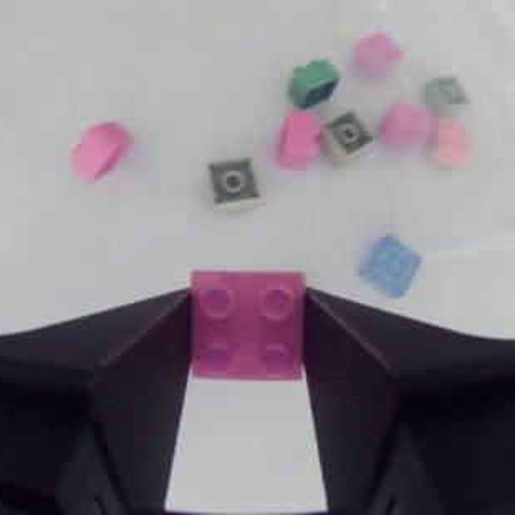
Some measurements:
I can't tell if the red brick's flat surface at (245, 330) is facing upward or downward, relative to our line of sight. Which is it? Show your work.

Normal (right, down, forward): [-0.03, 0.08, -1.00]
Result: Down.

